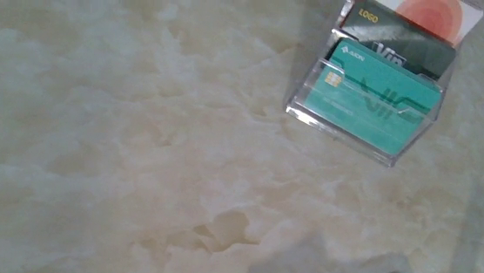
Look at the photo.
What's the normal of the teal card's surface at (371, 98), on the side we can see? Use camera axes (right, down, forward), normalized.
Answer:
x=-0.10, y=0.20, z=-0.97
